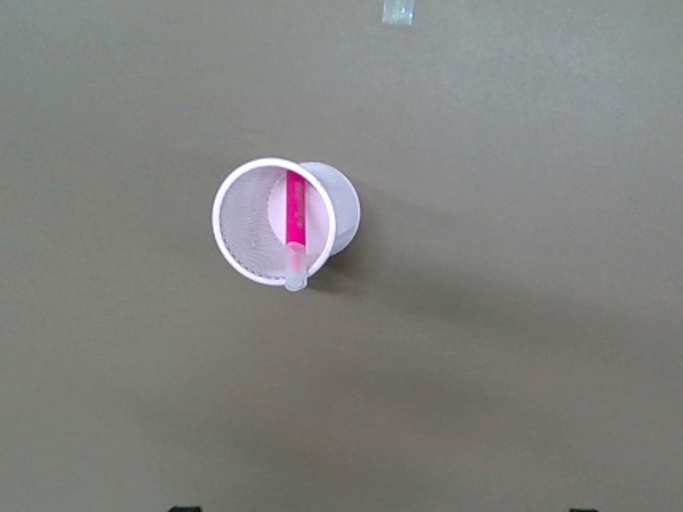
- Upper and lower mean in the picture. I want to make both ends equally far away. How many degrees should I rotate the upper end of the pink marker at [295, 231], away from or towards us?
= Turn it 49° towards us.
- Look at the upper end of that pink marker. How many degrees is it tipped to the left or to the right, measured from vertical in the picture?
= 0°.
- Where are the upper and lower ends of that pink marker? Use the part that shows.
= [296, 171] and [295, 290]
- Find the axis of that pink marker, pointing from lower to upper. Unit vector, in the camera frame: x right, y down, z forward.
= [-0.04, -0.70, 0.72]
